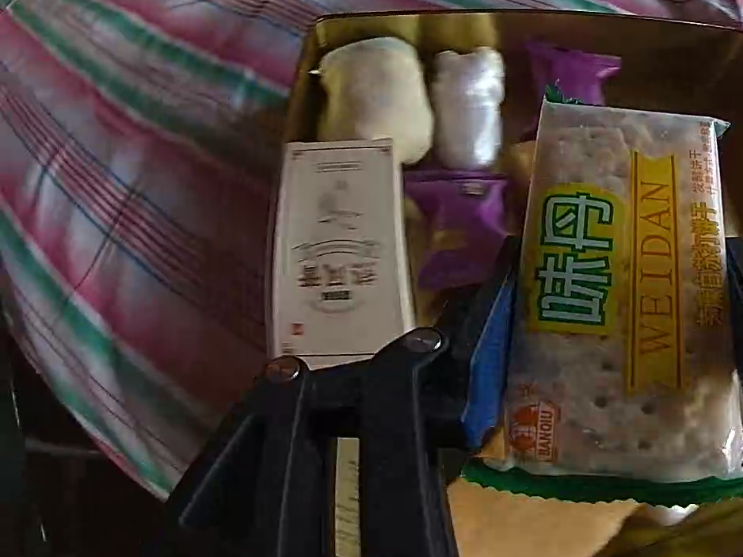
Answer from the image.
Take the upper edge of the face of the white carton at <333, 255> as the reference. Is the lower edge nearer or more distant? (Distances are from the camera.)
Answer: nearer
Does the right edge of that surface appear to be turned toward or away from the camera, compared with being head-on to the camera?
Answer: toward the camera
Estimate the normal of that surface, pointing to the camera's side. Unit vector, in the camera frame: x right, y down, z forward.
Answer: x=-0.17, y=-0.37, z=-0.91
